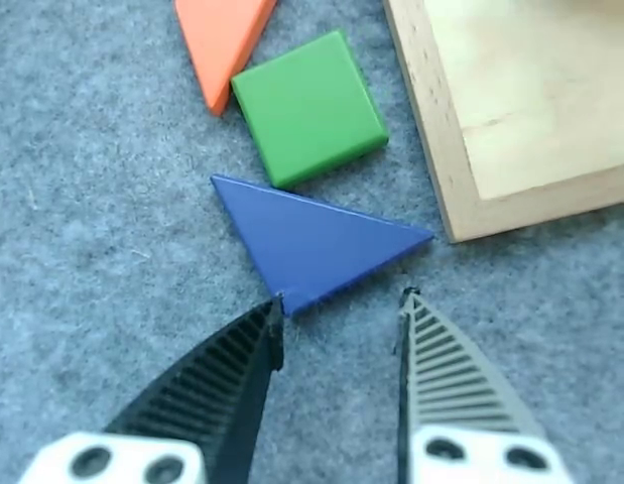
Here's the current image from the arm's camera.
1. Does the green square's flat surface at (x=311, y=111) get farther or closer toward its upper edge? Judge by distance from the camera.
Farther.
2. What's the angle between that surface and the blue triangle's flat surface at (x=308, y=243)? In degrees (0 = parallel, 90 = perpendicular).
1 deg.
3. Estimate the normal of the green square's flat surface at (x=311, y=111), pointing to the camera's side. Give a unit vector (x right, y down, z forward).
[-0.07, -0.10, -0.99]
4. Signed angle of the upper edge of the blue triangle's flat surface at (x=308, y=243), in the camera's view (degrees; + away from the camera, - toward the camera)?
4
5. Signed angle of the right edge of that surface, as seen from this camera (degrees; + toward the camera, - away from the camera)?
5
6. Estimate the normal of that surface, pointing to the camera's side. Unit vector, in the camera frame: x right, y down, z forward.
[-0.08, -0.08, -0.99]
